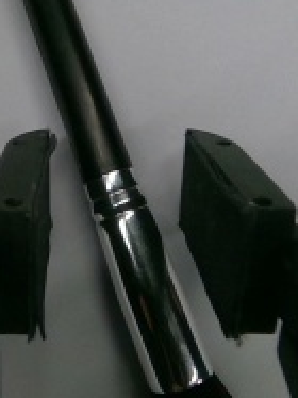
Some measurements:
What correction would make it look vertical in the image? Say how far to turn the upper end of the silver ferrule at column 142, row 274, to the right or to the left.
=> Turn it right by 19°
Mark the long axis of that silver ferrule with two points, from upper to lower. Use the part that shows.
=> column 107, row 173 and column 183, row 390
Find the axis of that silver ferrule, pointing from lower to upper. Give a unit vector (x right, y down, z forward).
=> (-0.33, -0.94, 0.10)
